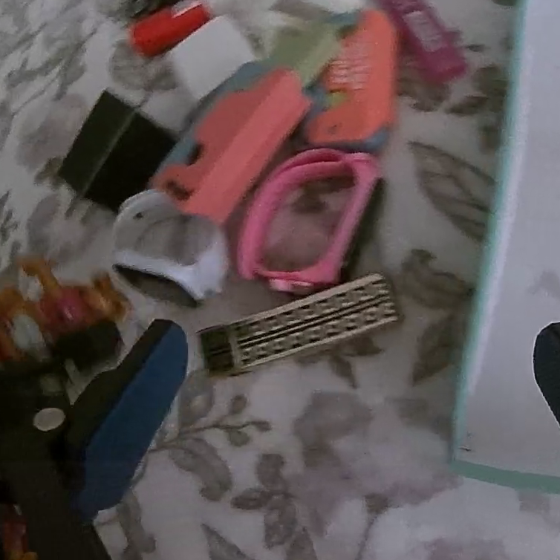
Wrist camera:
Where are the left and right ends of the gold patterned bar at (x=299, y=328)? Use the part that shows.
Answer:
(x=202, y=359) and (x=394, y=293)
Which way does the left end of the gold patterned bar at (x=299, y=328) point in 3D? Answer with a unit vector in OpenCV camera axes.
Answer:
(-0.90, 0.34, 0.27)
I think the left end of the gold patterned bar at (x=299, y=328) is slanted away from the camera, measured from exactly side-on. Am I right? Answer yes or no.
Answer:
Yes.
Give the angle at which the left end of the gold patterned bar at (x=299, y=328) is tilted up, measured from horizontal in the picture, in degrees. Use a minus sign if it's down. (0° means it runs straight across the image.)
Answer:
-19
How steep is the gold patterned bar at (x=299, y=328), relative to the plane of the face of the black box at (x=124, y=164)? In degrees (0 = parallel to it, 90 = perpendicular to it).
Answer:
34°.
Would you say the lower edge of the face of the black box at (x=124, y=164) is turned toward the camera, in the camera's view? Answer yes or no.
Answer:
No.
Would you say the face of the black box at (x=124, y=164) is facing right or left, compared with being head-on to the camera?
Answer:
Right.
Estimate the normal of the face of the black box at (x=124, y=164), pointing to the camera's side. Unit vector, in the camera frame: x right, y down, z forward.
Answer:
(0.71, 0.57, -0.42)
